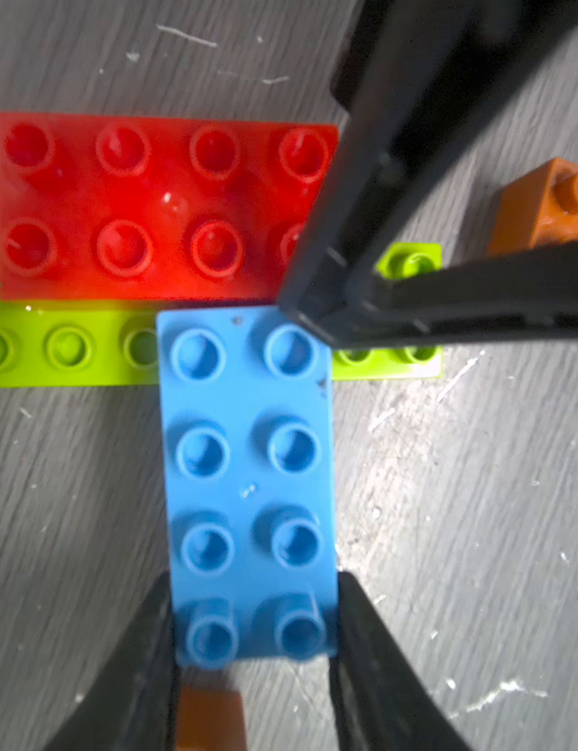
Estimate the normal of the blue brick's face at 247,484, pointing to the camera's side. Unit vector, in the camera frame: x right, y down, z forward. [0.15, 0.03, -0.99]
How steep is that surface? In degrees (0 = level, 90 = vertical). 3°
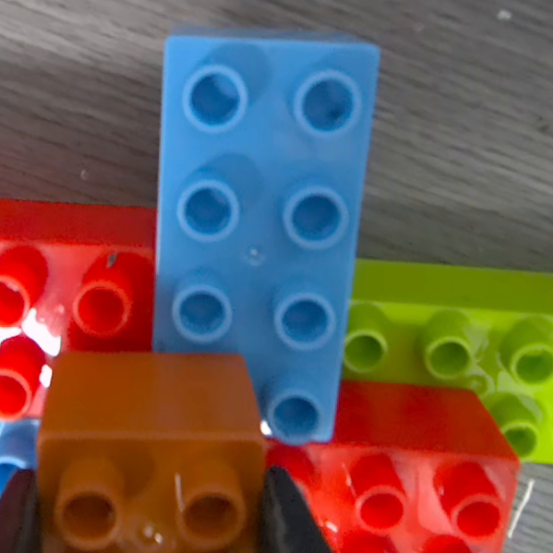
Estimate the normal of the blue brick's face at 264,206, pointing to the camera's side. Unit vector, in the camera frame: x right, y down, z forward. [0.13, 0.40, -0.91]
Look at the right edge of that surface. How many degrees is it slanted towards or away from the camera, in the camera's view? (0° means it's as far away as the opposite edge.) away by 7°
